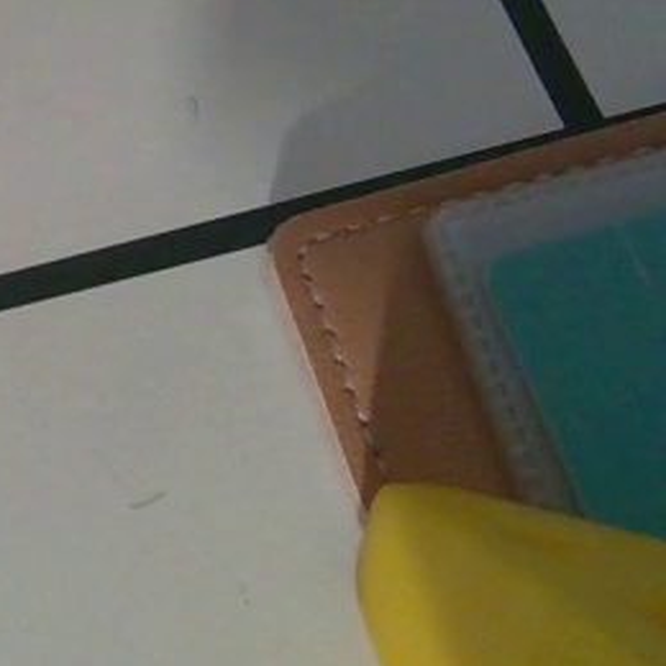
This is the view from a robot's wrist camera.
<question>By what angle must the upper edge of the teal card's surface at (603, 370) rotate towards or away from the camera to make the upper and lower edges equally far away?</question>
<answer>Turn it 9° towards the camera</answer>
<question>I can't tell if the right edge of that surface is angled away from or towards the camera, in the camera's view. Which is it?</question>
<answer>Away from the camera</answer>
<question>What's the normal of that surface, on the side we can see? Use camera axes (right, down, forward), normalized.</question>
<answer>(0.11, -0.16, -0.98)</answer>
